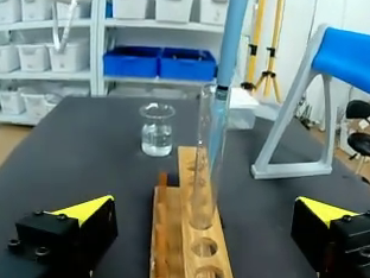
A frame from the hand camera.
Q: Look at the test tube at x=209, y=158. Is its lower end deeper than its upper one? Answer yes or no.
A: Yes.
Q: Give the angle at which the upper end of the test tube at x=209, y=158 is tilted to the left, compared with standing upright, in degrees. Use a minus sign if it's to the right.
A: 0
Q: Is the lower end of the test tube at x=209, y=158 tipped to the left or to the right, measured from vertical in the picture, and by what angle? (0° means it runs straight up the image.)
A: 7 degrees left.
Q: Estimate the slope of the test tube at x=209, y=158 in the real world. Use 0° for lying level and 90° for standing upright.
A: 86 degrees.
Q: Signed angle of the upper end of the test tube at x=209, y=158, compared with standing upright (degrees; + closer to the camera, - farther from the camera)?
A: -4
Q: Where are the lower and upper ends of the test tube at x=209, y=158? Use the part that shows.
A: x=201, y=230 and x=218, y=85
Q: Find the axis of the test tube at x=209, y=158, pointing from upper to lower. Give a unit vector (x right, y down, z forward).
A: x=-0.06, y=0.91, z=0.42
